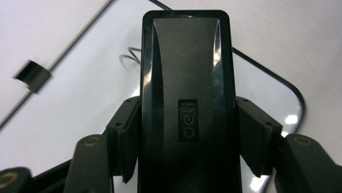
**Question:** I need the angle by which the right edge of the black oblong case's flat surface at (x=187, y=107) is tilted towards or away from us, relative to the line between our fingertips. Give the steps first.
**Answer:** Normal (right, down, forward): [-0.01, -0.16, -0.99]
Line between the fingertips: [1.00, 0.00, 0.00]
Result: 1 deg towards

